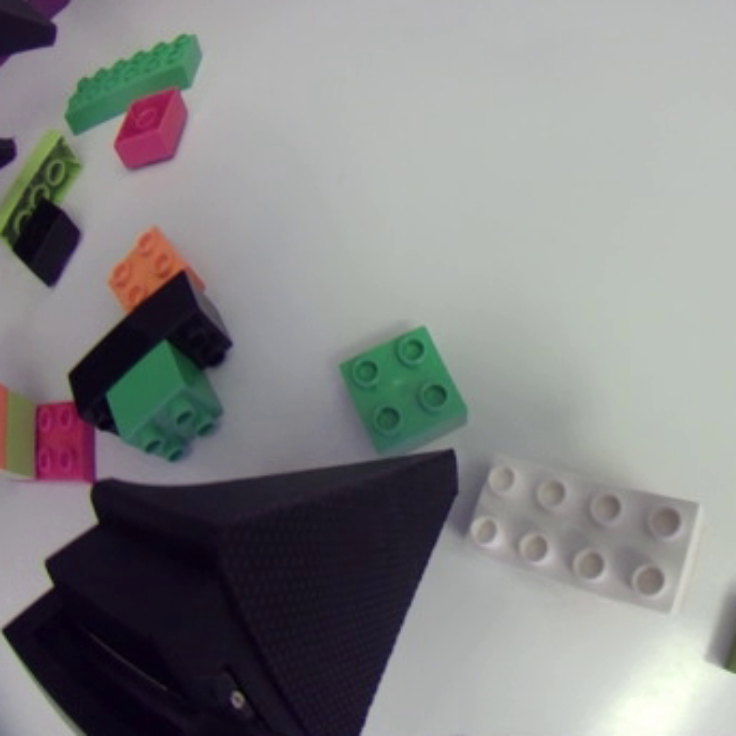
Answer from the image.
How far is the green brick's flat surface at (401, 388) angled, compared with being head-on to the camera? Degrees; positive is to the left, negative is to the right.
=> 7
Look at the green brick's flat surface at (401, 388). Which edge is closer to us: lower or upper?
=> The lower edge.
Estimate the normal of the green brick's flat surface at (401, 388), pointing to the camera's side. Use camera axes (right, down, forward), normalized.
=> x=-0.18, y=-0.32, z=-0.93
